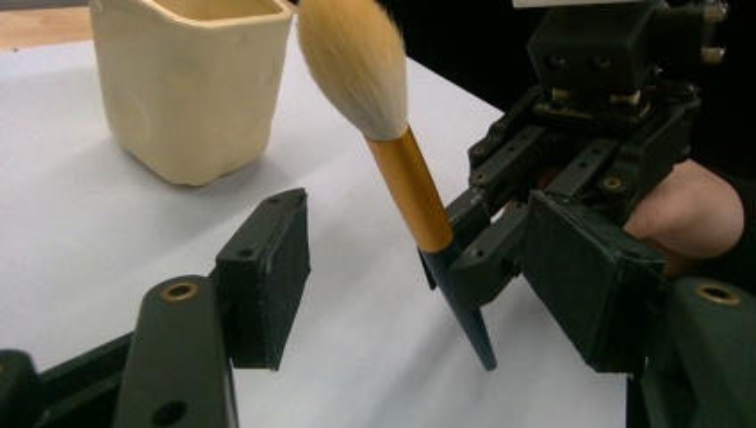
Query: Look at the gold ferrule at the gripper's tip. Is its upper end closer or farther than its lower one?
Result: closer
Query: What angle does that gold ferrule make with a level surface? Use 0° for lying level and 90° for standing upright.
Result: 49 degrees
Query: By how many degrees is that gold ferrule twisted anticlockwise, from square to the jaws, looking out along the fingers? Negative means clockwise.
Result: 25
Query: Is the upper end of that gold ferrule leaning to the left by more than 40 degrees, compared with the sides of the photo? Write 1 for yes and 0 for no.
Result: 0
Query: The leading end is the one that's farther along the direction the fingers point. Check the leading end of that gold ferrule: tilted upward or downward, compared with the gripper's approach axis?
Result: downward
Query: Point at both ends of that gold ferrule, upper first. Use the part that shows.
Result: (386,131) and (441,250)
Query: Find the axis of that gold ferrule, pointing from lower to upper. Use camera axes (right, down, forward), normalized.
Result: x=-0.38, y=-0.65, z=-0.66
